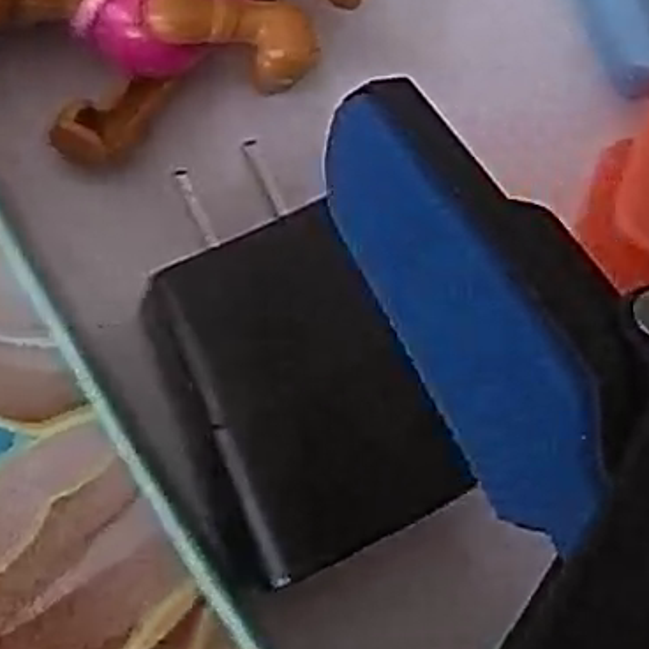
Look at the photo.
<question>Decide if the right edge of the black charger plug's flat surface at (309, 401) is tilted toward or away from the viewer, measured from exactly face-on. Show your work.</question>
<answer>Normal (right, down, forward): [0.23, -0.23, -0.95]
Result: away</answer>
